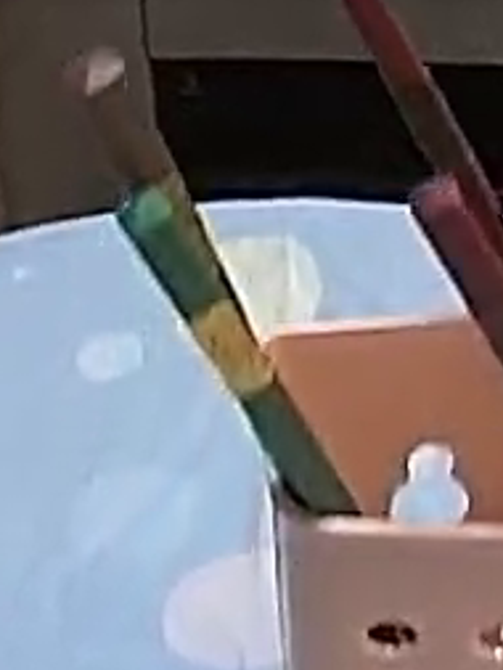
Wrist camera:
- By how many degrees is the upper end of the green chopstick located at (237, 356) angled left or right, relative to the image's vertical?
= 30 degrees left
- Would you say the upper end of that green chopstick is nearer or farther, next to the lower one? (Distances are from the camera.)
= nearer
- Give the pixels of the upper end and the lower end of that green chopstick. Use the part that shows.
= (137, 186) and (337, 526)
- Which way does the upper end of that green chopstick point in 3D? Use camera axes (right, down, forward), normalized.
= x=-0.32, y=-0.56, z=-0.77
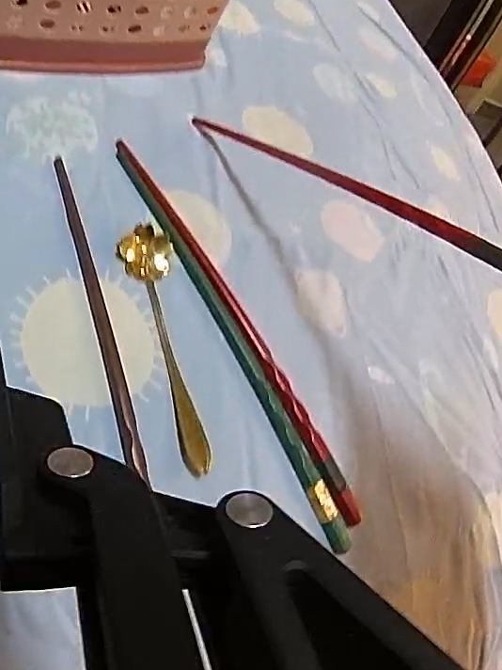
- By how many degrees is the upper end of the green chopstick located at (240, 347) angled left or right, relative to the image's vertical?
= 29 degrees left
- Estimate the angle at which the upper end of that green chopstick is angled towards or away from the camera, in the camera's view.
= 7 degrees away
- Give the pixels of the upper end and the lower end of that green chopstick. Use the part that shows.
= (115, 146) and (344, 554)
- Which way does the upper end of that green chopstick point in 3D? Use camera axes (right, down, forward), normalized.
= x=-0.52, y=-0.84, z=0.11
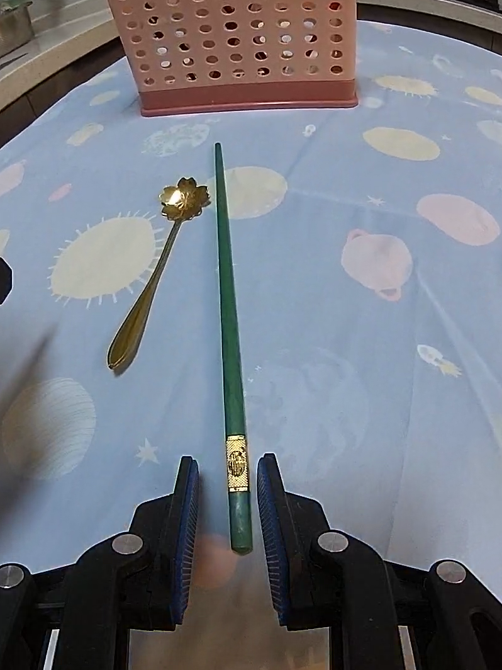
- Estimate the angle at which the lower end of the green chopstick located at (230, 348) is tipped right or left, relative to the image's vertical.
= 3 degrees right
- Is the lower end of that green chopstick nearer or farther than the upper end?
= nearer
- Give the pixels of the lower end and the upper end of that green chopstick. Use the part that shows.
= (242, 554) and (217, 143)
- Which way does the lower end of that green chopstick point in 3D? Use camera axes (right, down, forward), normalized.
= x=0.08, y=0.83, z=-0.56
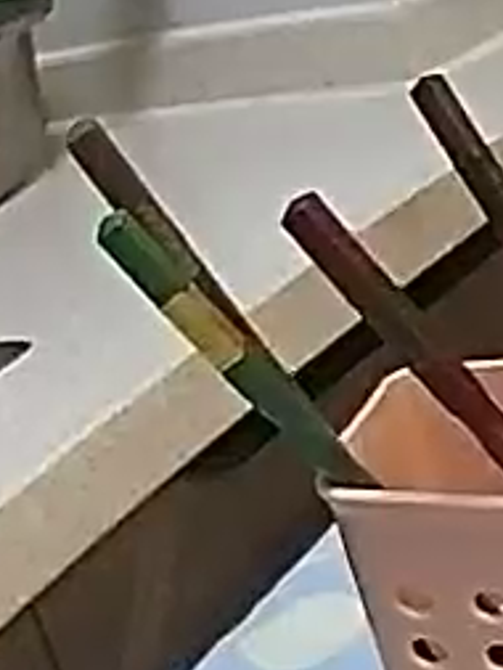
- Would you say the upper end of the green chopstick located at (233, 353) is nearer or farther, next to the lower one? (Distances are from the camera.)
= nearer
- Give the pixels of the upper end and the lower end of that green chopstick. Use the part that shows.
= (103, 214) and (366, 491)
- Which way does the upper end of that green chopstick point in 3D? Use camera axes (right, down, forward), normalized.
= x=-0.63, y=-0.65, z=-0.42
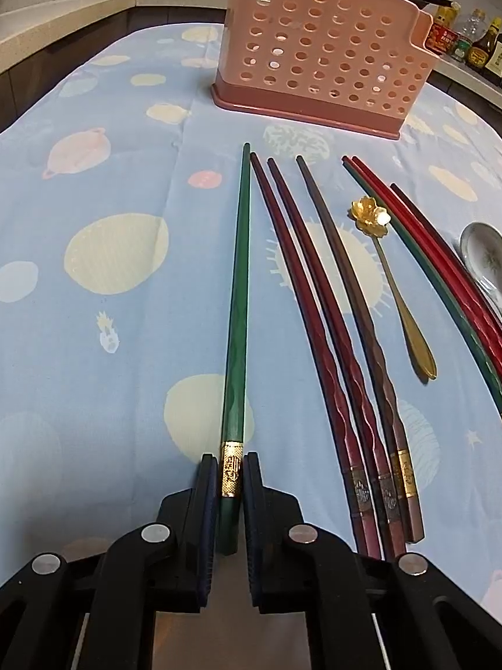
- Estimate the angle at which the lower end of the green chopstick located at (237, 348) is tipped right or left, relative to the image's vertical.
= 3 degrees left
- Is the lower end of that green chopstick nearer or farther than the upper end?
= nearer
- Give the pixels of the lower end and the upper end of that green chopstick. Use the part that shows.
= (225, 554) and (247, 143)
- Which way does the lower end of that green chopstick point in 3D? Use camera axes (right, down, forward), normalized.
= x=-0.03, y=0.86, z=-0.51
